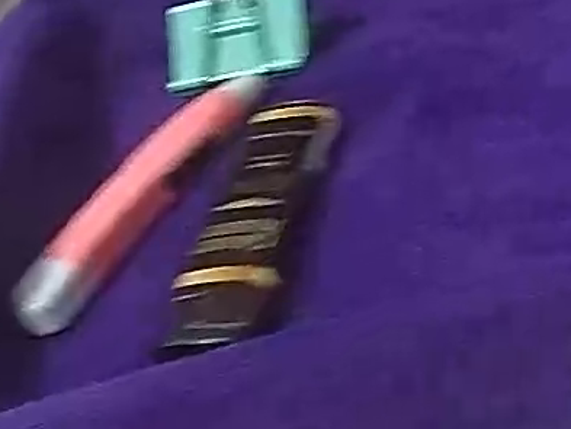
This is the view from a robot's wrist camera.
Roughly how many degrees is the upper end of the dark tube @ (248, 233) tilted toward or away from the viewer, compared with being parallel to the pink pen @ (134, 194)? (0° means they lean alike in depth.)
away by 16 degrees
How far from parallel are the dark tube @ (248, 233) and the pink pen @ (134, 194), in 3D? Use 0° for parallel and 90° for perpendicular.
22 degrees
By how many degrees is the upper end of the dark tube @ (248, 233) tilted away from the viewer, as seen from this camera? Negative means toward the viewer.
44
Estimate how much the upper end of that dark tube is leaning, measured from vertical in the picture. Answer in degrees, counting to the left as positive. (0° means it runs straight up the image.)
-21
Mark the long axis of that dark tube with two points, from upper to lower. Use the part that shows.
(305, 96) and (200, 373)
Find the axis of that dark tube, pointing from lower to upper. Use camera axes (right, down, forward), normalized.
x=0.23, y=-0.67, z=0.70
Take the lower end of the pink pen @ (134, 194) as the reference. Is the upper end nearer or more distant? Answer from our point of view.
more distant
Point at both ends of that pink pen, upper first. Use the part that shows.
(253, 69) and (26, 330)
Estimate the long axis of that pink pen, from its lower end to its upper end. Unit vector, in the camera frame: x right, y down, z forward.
x=0.56, y=-0.67, z=0.49
